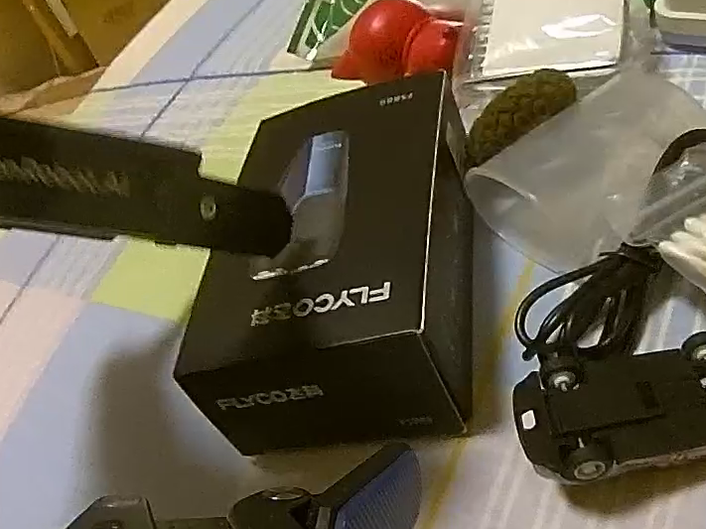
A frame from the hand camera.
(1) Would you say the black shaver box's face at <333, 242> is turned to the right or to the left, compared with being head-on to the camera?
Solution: To the left.
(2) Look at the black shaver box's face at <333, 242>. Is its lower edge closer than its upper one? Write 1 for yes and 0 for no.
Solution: 1
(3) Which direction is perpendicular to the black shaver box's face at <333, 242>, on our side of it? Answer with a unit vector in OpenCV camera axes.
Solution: [-0.40, -0.67, -0.63]
